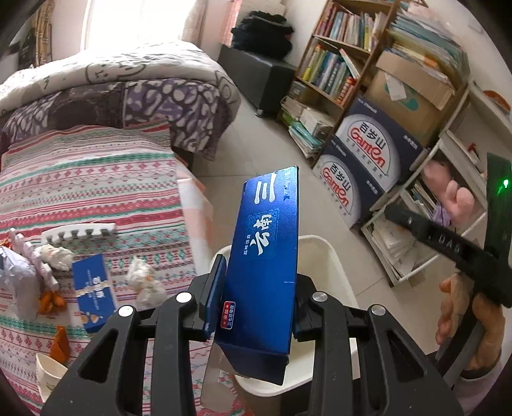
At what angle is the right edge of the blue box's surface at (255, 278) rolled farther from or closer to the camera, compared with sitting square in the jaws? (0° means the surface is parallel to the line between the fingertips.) 28° closer to the camera
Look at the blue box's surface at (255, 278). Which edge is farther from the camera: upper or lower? the upper edge
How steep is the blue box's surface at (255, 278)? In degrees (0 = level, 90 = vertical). 44°
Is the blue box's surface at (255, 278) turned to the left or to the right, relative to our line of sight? to the left
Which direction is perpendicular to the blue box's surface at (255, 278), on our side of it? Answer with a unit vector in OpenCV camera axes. [-0.45, -0.53, -0.72]
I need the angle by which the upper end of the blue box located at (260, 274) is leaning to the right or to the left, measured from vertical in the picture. 6° to the right
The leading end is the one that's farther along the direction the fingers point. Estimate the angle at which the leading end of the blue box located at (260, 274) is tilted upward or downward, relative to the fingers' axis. 42° upward
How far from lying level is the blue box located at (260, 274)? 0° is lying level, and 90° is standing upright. 7°
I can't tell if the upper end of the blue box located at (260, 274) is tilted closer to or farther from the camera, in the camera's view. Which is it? farther from the camera
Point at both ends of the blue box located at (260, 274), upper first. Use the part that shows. (269, 164) and (247, 382)
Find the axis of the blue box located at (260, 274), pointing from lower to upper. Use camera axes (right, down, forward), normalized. [0.10, -0.82, 0.56]
